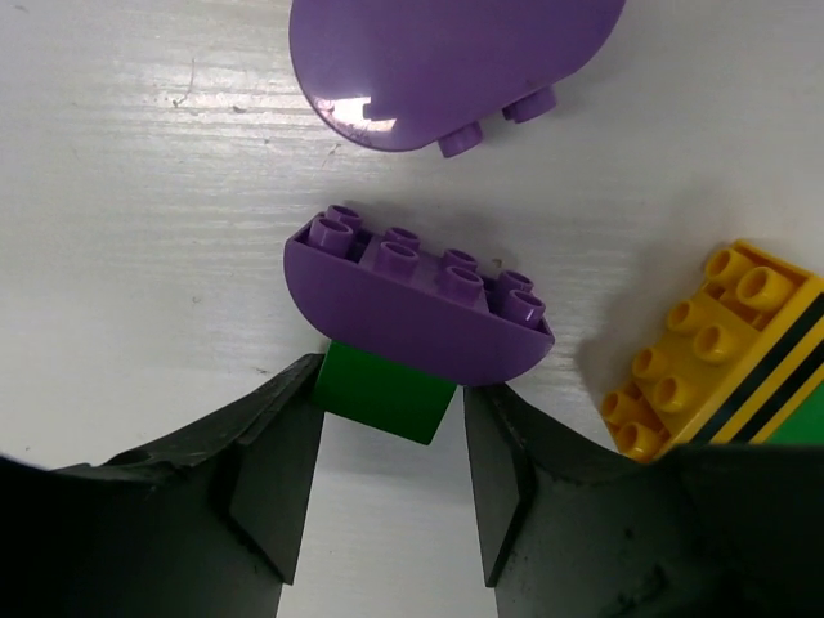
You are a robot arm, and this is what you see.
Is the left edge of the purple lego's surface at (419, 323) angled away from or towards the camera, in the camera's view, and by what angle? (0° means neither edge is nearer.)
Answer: 4° away
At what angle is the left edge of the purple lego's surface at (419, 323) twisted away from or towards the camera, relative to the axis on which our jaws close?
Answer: 4° away
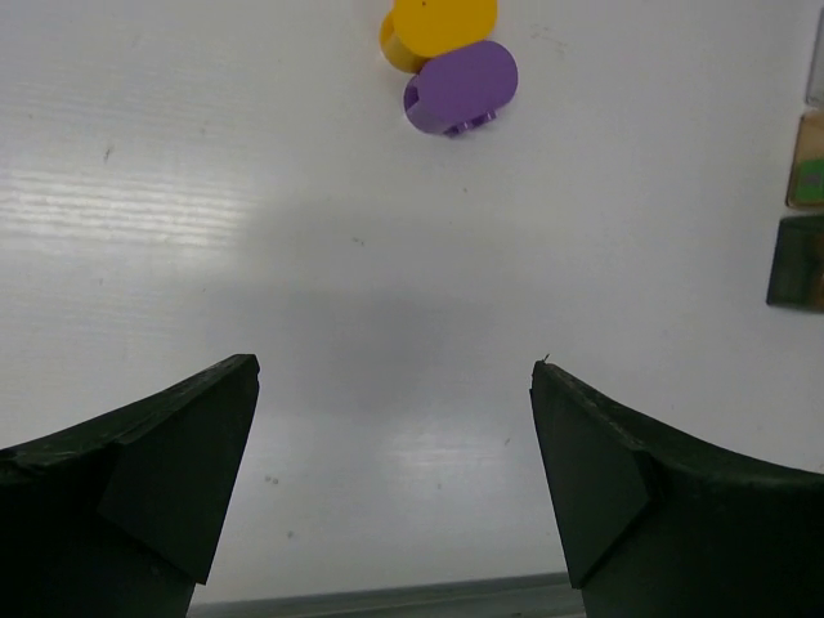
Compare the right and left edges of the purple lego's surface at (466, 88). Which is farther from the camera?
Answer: Right
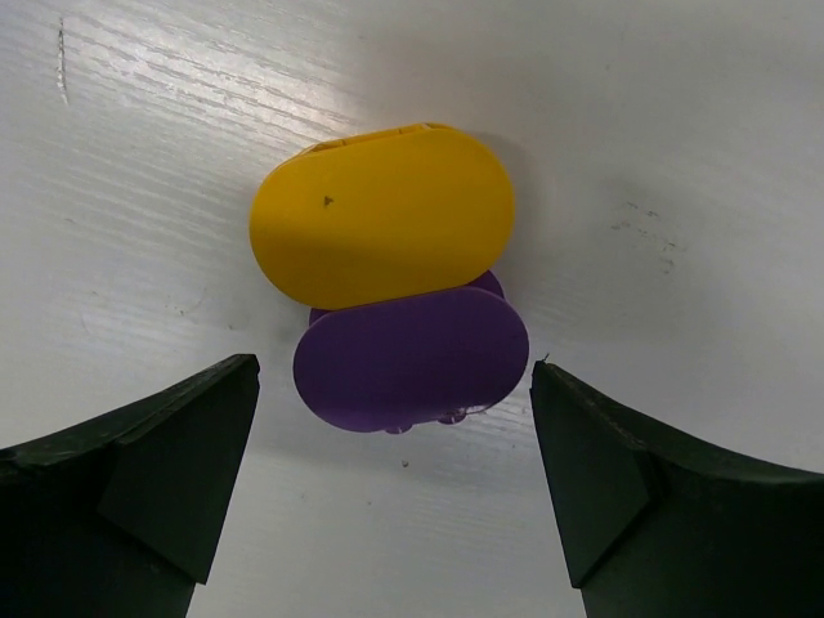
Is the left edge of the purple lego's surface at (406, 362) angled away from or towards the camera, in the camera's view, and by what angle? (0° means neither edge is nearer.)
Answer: 2° towards
